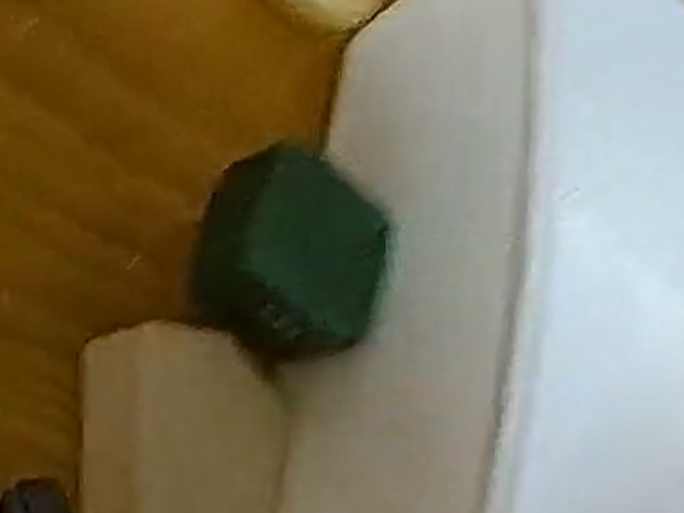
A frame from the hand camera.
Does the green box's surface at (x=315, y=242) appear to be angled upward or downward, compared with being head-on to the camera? Up.
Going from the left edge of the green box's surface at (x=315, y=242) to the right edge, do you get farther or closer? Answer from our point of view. Farther.
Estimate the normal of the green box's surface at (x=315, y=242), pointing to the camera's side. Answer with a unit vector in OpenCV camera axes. x=0.68, y=-0.21, z=-0.70
